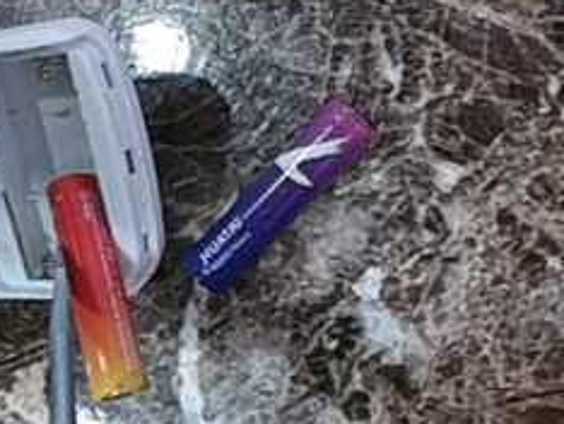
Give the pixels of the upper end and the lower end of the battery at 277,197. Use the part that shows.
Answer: 358,115 and 195,280
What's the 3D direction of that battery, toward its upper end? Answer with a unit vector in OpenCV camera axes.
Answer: (0.70, -0.70, -0.15)
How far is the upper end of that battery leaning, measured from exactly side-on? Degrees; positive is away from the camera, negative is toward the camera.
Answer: -9
